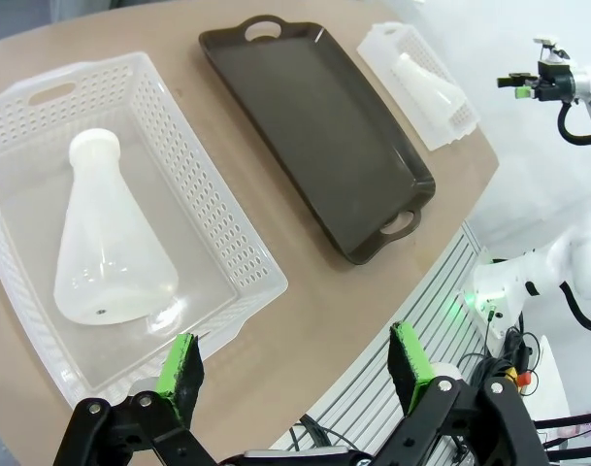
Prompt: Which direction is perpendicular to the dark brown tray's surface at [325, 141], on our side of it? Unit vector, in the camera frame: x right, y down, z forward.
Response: [0.51, -0.31, -0.80]

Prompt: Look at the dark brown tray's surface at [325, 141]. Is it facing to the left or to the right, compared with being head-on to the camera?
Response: right

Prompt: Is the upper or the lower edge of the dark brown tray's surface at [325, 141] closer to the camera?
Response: lower

